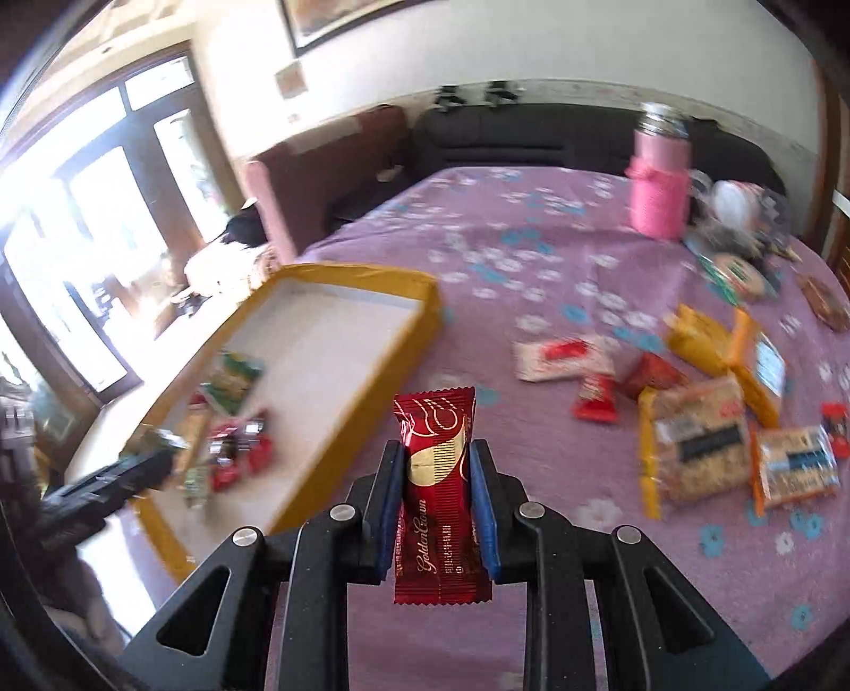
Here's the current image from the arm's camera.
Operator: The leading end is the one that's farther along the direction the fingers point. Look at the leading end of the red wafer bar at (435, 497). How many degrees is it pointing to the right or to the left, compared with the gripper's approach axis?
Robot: 1° right
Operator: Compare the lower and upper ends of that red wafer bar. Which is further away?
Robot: upper
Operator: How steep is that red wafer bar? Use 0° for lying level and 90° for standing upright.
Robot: 0°
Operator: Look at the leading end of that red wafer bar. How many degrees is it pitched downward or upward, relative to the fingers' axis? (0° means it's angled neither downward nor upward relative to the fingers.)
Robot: 34° up
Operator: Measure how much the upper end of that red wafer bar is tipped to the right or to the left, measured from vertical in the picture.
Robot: 1° right
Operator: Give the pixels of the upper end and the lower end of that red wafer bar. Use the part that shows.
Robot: (437, 388) and (434, 605)
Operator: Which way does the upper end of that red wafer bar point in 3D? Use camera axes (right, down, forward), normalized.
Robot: [0.03, -0.71, 0.70]
